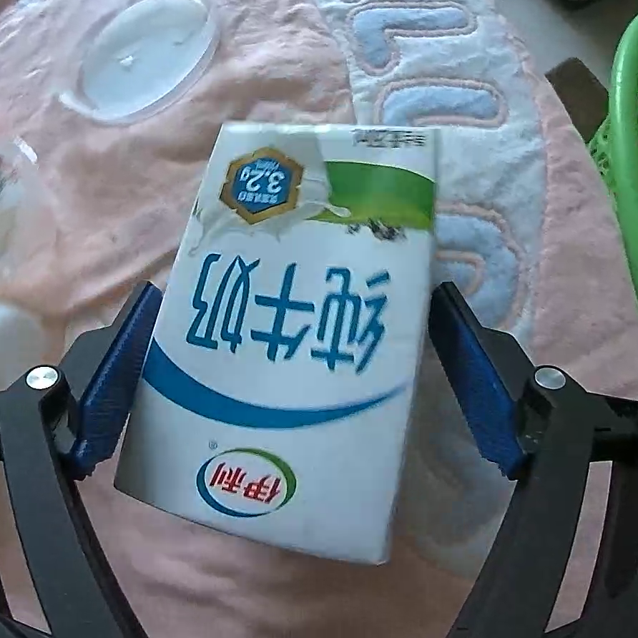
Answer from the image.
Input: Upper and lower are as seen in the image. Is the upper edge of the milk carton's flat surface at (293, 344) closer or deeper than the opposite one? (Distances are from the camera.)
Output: deeper
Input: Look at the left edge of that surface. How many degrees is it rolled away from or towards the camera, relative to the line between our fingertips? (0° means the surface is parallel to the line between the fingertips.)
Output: 11° away
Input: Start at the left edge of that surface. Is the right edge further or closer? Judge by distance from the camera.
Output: closer
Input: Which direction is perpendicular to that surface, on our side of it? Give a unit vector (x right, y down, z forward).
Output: x=-0.15, y=-0.26, z=-0.95
